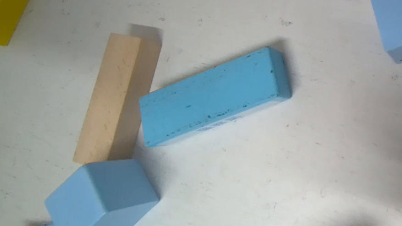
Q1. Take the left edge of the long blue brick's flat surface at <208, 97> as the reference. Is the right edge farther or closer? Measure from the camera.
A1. Closer.

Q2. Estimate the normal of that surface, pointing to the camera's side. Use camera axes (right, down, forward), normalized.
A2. [-0.66, -0.04, -0.75]

